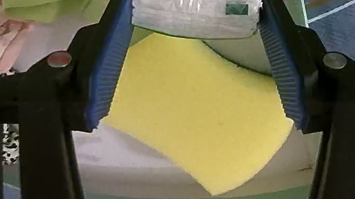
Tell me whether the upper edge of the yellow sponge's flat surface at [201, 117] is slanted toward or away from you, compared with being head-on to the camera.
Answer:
toward me
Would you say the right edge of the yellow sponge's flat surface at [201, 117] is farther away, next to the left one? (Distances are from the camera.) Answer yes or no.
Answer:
no
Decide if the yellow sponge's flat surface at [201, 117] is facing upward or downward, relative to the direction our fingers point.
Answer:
upward
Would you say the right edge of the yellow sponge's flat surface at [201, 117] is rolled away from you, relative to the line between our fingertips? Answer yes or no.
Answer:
no
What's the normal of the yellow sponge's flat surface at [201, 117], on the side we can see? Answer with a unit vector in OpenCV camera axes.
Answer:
x=-0.26, y=0.36, z=-0.89
